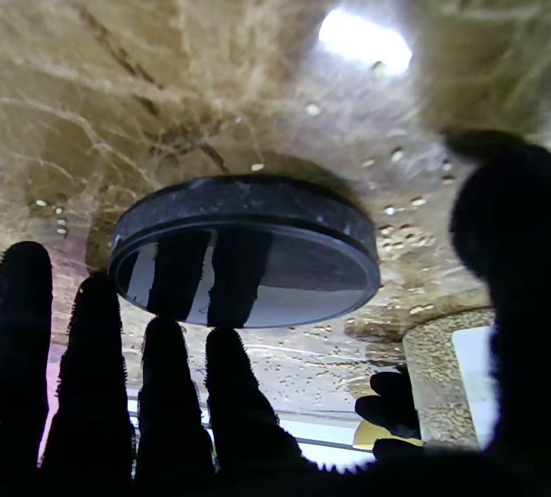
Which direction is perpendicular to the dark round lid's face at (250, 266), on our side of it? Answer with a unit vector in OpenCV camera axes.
[0.04, 0.86, -0.51]
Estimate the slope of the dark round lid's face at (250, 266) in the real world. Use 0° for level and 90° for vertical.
1 degree
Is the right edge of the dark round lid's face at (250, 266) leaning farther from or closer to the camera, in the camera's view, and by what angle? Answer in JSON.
{"direction": "none", "degrees": 0}
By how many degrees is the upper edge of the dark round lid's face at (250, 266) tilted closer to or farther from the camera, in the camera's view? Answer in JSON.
{"direction": "closer", "degrees": 62}
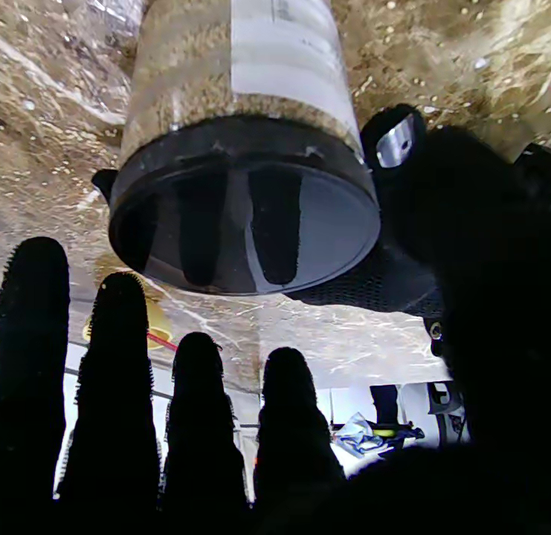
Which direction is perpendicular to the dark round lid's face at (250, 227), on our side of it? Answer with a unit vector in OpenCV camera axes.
[0.09, 0.80, -0.60]
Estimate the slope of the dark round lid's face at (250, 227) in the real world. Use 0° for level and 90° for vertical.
12 degrees
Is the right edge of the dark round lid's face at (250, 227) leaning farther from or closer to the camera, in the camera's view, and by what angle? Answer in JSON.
{"direction": "farther", "degrees": 5}
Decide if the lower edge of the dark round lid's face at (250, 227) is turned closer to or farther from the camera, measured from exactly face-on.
Farther
